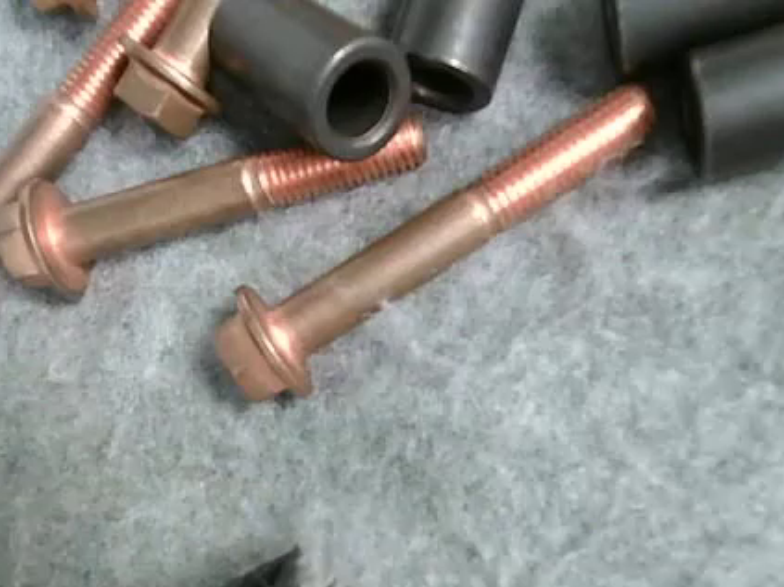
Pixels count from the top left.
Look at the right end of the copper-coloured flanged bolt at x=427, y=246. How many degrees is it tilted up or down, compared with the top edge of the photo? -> up by 32°
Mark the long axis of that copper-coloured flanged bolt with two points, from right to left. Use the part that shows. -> x=652, y=104 and x=229, y=371
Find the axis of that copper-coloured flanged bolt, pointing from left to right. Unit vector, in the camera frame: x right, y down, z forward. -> (0.85, -0.52, -0.03)
